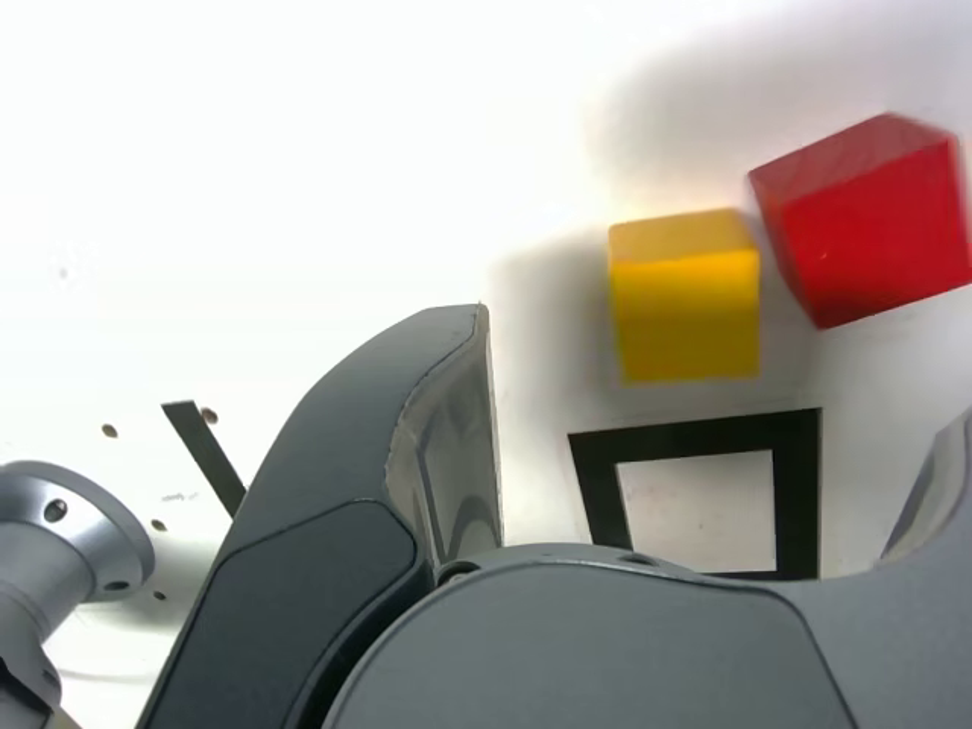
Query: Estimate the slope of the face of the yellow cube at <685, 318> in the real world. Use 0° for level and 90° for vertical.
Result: 4 degrees
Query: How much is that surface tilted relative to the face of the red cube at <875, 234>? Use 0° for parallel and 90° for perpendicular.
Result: 2 degrees
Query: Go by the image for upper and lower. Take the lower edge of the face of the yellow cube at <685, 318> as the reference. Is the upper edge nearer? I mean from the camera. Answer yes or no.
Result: yes
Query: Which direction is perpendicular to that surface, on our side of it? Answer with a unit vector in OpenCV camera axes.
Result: (-0.18, 0.45, -0.87)
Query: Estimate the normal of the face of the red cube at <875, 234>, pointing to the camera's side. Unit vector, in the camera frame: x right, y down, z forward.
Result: (-0.18, 0.48, -0.86)
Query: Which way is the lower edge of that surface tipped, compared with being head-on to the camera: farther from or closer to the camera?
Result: farther from the camera
